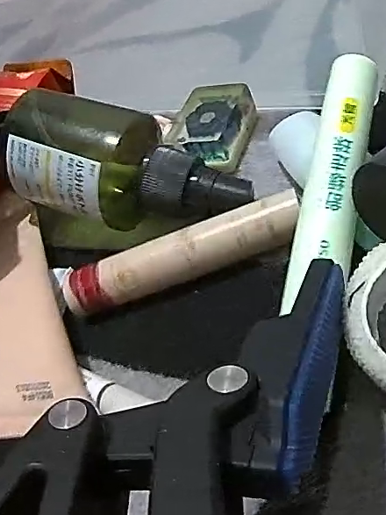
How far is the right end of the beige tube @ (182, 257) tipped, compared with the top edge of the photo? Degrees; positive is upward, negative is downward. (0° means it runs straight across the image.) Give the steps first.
Ends: right (300, 208); left (66, 305)
Result: 22
